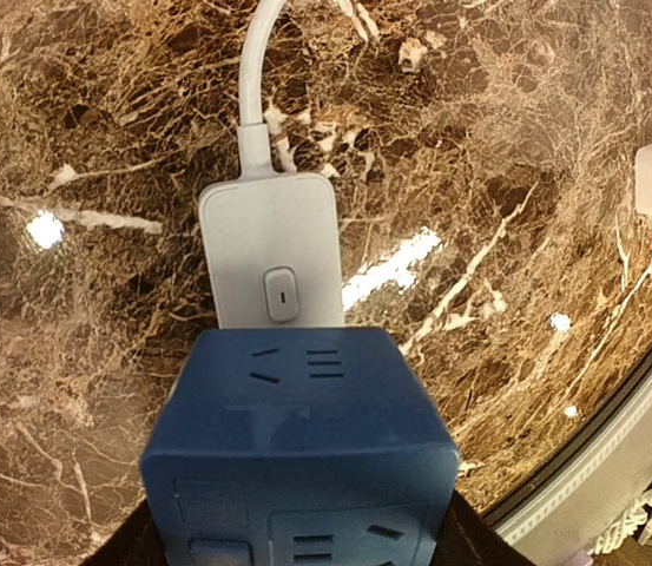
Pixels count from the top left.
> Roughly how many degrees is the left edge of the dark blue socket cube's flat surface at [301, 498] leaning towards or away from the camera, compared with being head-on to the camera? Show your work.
Normal (right, down, forward): x=0.11, y=0.25, z=-0.96
Result: 4° towards
